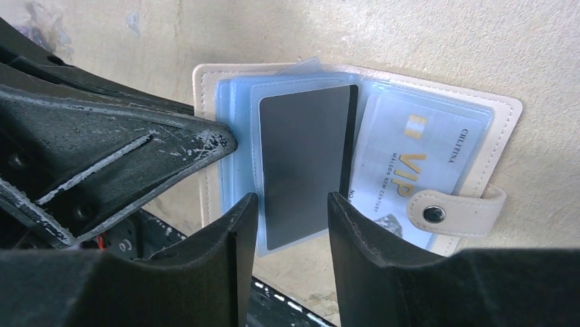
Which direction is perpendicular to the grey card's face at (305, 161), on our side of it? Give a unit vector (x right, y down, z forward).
[0.57, 0.32, -0.75]
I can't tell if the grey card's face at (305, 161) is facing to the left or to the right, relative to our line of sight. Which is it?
to the right
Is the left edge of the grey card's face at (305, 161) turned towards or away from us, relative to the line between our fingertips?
towards us
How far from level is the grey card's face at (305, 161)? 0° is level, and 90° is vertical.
65°
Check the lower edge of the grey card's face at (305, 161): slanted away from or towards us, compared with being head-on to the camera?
away from us
